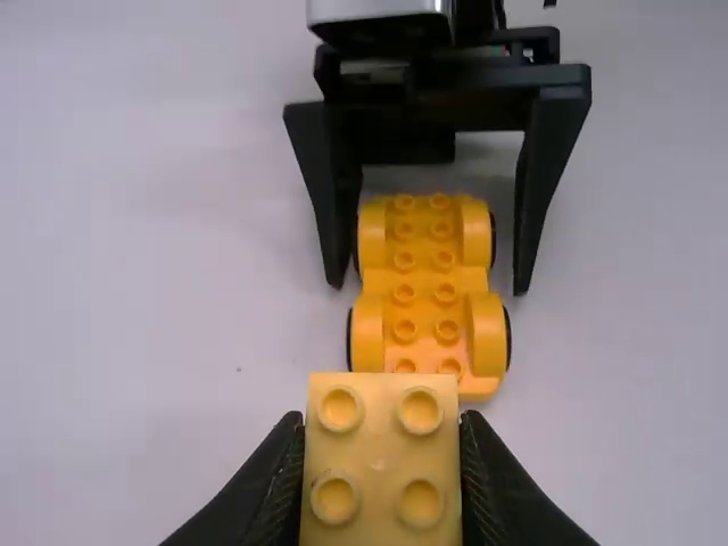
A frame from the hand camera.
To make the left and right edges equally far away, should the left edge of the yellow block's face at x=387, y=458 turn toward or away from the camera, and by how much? Turn it 3° toward the camera.
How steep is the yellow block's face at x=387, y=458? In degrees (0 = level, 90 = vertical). 12°.
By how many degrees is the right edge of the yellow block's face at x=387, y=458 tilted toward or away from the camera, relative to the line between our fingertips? 4° toward.
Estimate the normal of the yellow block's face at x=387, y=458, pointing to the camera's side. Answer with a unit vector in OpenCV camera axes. [-0.10, -0.37, -0.93]
